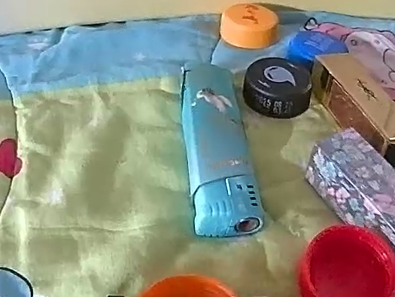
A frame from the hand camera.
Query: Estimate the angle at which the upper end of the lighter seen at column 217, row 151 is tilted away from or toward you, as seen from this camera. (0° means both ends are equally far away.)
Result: 45° away from me
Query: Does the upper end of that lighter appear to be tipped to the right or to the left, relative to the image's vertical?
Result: to the left
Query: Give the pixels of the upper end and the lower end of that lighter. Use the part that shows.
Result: column 201, row 64 and column 231, row 238
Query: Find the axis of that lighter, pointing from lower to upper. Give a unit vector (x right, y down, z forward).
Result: (-0.09, -0.72, 0.69)
